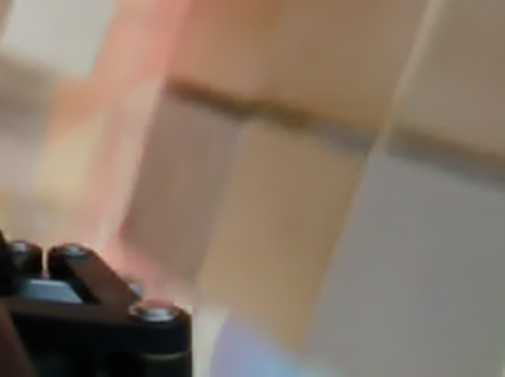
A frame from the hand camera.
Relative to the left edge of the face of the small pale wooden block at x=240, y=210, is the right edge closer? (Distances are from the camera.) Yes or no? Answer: Yes
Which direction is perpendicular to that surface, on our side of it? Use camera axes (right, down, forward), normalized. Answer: [-0.82, -0.23, -0.52]
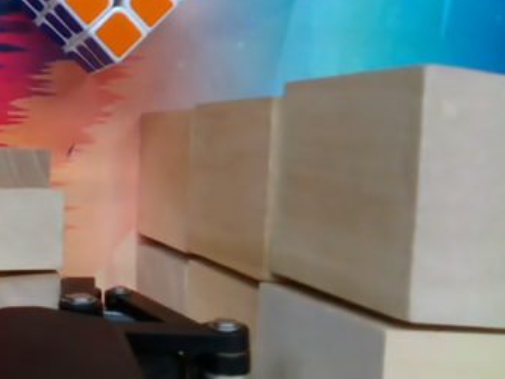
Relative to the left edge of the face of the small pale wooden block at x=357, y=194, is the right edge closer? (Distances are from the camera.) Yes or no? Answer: Yes
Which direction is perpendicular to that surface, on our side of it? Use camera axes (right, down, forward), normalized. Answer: [-0.87, -0.06, -0.49]
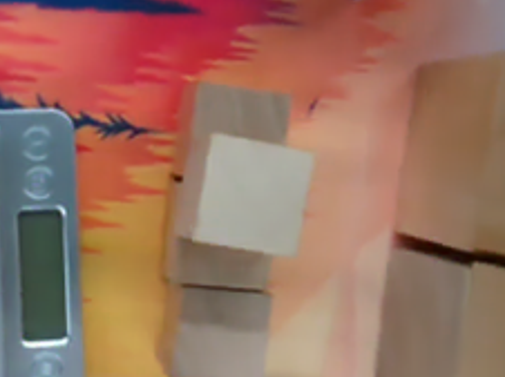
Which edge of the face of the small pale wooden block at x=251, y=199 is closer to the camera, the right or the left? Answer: The left edge
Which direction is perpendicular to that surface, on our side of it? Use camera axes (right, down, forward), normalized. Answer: [0.25, 0.03, -0.97]
